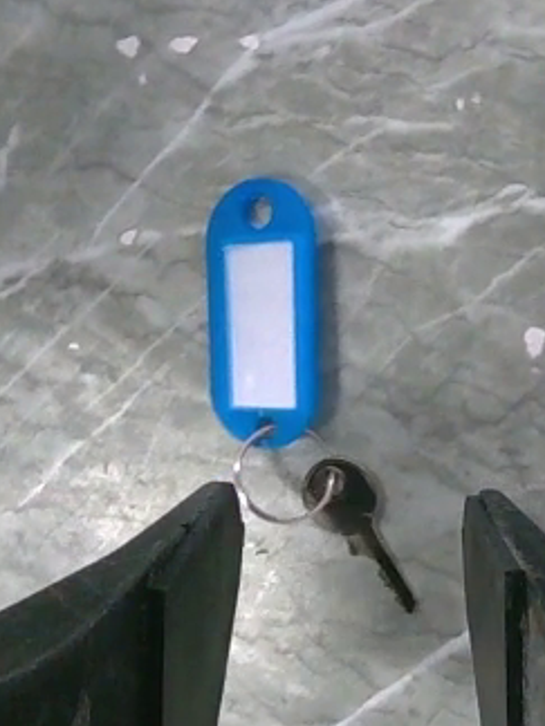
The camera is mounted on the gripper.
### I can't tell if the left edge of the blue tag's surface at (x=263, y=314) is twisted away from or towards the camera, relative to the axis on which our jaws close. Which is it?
Away.

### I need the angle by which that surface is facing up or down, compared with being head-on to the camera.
1° down.

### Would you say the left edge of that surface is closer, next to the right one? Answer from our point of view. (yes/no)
No.

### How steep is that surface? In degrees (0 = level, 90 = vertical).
4°.

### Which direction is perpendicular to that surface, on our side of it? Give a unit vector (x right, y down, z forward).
(-0.40, 0.06, -0.91)

